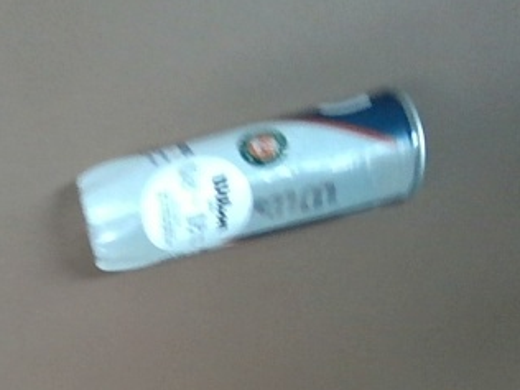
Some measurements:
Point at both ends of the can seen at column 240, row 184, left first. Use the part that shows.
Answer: column 85, row 223 and column 423, row 139
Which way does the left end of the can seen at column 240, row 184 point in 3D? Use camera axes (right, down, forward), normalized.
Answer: [-0.95, 0.20, -0.25]
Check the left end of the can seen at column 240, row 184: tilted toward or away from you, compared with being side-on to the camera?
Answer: Toward.
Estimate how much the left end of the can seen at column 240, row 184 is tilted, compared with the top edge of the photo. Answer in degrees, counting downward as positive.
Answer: 14
